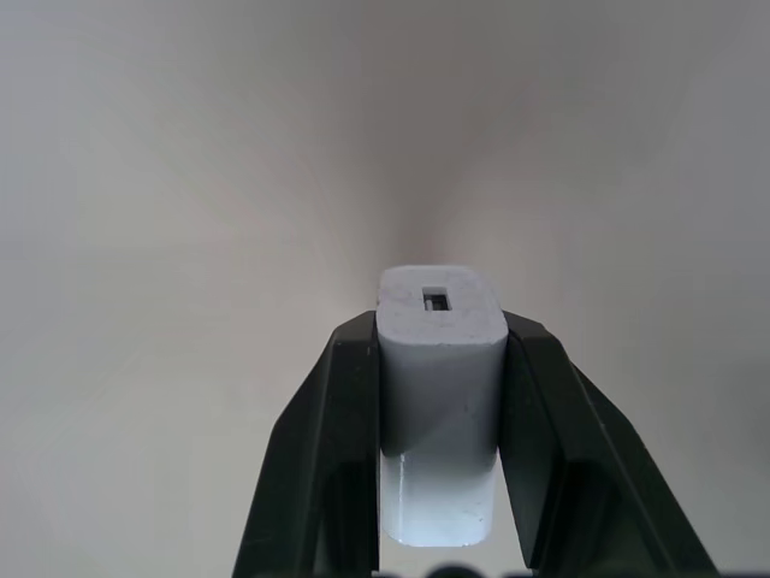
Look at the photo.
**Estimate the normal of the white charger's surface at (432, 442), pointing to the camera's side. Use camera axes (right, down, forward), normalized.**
[-0.01, 0.39, -0.92]

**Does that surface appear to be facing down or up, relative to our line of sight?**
Down.

